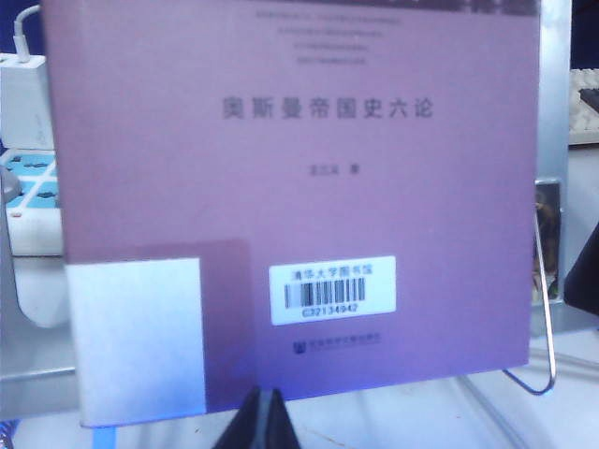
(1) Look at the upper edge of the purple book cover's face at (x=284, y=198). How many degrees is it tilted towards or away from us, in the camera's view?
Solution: 4° towards
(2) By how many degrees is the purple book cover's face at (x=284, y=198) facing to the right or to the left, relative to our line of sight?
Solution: 11° right
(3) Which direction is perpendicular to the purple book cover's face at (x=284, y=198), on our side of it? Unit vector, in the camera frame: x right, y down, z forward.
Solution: (0.23, 0.12, -0.97)
